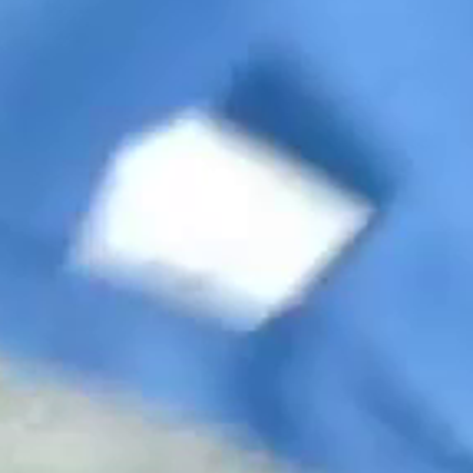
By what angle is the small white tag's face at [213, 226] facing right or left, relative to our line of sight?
25 degrees left
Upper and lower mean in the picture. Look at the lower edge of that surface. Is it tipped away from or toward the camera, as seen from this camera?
away
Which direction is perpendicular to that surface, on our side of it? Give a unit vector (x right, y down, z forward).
x=-0.36, y=0.47, z=-0.81
